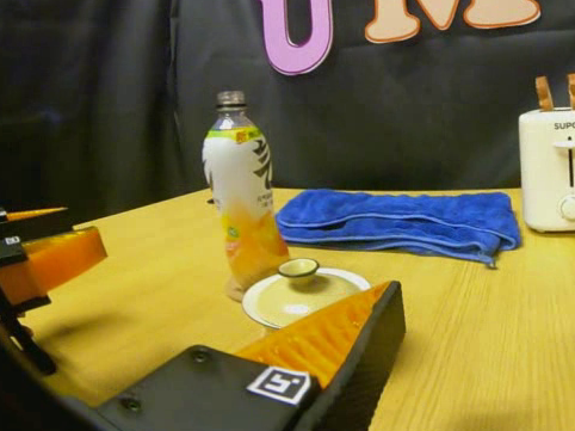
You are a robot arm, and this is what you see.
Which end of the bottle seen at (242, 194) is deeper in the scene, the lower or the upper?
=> Lower
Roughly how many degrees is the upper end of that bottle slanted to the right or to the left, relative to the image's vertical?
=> Left by 11°
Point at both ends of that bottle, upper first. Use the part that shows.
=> (230, 91) and (270, 295)
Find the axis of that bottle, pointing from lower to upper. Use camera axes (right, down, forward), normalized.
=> x=-0.16, y=-0.96, z=-0.24
